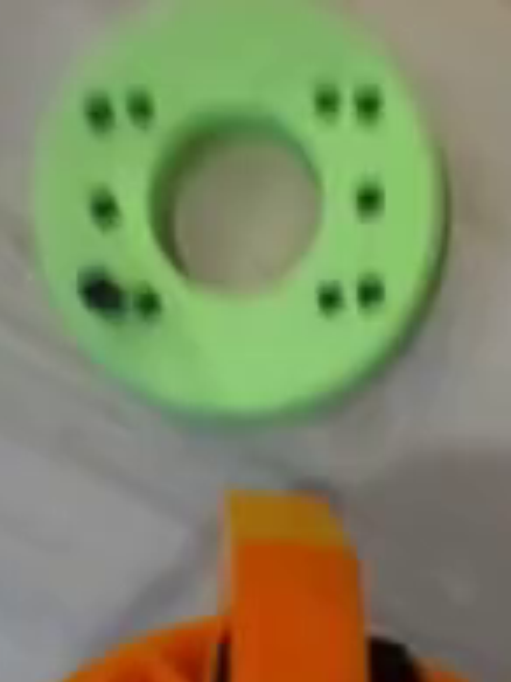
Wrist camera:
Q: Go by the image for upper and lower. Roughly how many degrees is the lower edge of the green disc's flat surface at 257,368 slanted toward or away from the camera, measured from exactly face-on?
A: toward by 3°
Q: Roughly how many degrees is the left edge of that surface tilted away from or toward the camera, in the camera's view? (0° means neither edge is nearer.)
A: away by 5°
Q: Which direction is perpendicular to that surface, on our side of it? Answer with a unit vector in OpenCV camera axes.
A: (-0.08, -0.08, -0.99)
